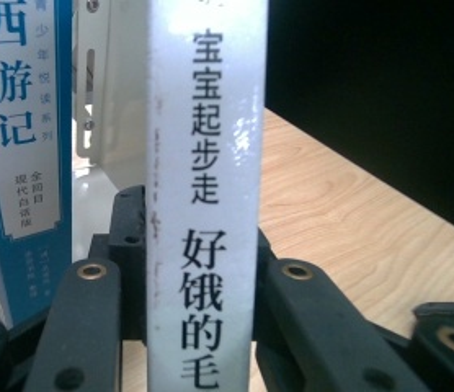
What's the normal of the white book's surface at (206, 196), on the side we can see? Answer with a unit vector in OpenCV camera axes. [0.23, 0.18, -0.96]
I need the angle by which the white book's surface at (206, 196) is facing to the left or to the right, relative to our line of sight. To the right by 10 degrees.
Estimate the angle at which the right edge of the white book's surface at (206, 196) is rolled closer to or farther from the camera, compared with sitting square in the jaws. Closer to the camera by 1 degree.
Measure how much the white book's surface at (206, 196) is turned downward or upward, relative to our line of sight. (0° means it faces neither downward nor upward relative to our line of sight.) Downward by 11 degrees.
